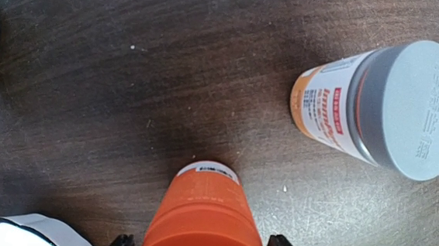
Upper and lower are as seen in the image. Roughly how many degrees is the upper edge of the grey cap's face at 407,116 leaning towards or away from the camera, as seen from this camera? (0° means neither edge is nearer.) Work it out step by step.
Normal (right, down, forward): (-0.02, 0.12, -0.99)
Result: Towards by 7°.
